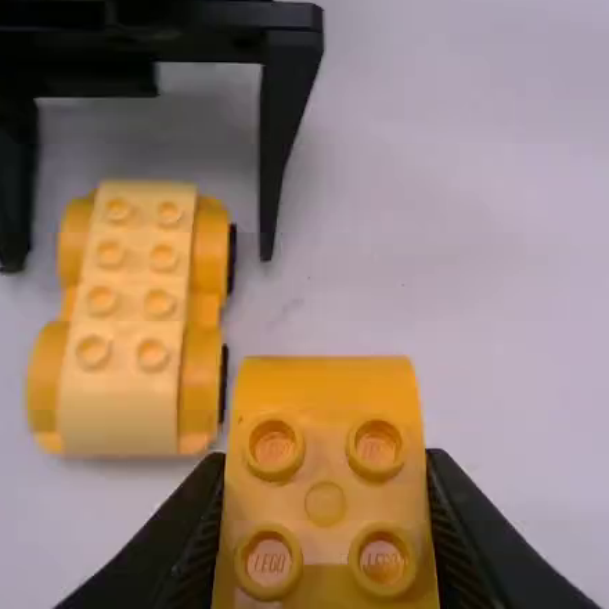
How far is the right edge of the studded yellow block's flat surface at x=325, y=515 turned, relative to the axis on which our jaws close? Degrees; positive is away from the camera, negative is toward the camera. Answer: 2
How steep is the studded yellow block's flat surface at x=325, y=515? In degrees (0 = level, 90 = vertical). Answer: 9 degrees
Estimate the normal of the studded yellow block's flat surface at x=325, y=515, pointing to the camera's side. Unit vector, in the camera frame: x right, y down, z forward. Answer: (-0.02, -0.46, -0.89)
